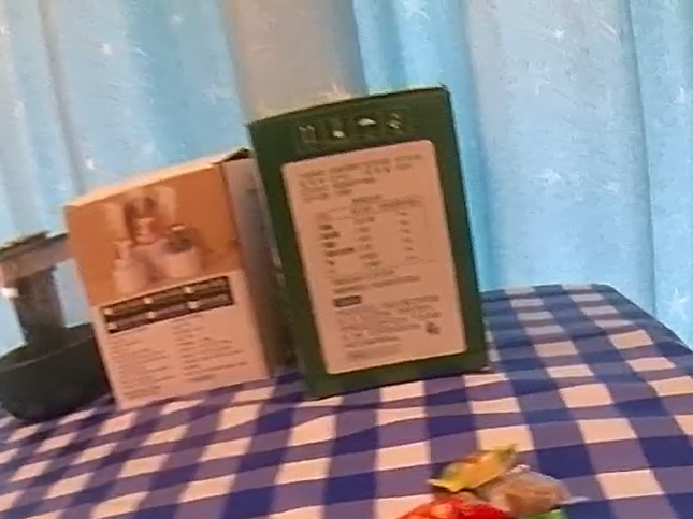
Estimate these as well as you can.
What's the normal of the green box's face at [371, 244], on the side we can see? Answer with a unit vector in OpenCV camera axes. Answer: x=0.00, y=0.15, z=-0.99
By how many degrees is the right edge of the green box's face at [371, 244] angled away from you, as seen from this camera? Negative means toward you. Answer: 1
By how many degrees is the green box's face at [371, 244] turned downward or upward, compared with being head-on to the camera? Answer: 7 deg down
